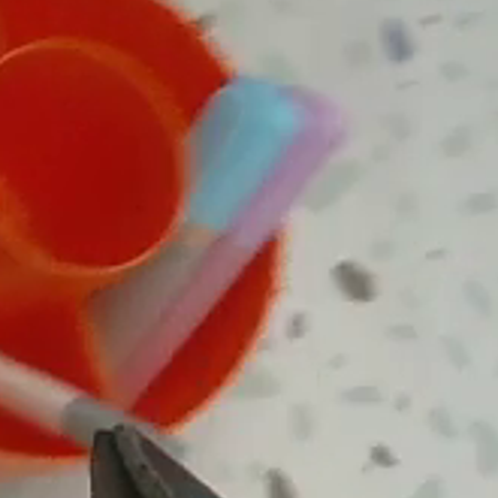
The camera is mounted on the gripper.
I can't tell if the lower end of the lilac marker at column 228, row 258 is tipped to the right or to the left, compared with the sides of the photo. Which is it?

Left

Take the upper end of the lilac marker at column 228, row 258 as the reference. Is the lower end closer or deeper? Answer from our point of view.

Deeper

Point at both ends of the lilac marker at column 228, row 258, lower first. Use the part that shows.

column 119, row 400 and column 342, row 110

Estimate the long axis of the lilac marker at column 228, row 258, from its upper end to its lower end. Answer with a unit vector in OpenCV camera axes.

(-0.59, 0.78, 0.21)

